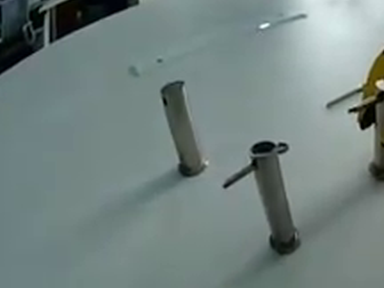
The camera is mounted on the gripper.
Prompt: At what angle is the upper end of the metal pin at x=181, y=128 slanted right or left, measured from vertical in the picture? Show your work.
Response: Ends: upper x=170, y=83; lower x=195, y=174
Result: Left by 16°.

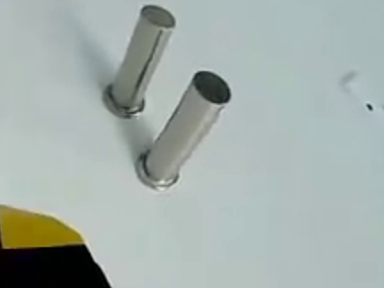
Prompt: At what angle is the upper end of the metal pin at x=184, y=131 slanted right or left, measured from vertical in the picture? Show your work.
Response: Ends: upper x=218, y=75; lower x=146, y=184
Result: Right by 33°.

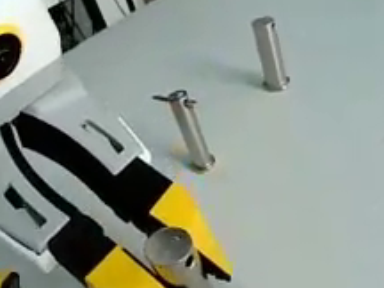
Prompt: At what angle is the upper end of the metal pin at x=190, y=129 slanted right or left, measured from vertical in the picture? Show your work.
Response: Ends: upper x=175, y=88; lower x=206, y=170
Result: Left by 20°.

